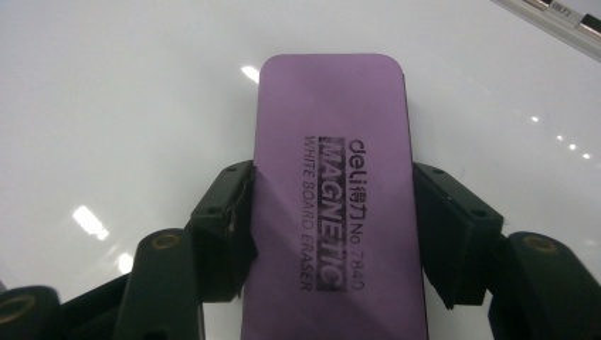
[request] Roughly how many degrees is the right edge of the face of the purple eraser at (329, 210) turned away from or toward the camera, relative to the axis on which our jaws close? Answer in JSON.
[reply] {"direction": "toward", "degrees": 3}
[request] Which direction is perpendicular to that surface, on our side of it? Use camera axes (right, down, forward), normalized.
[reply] (-0.05, -0.25, -0.97)
